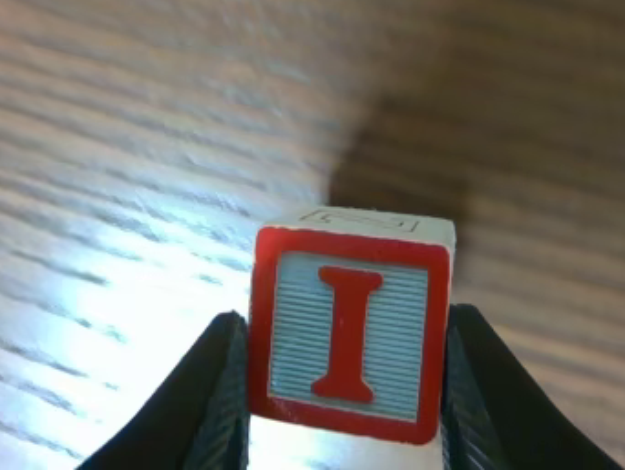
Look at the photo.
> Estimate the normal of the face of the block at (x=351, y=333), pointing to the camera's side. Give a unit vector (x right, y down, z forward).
x=-0.21, y=0.09, z=-0.97
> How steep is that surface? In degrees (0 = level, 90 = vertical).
13°
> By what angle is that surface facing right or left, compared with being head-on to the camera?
left by 8°
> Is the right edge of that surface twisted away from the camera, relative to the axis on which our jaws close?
nope
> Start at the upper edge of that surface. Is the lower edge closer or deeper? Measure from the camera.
deeper
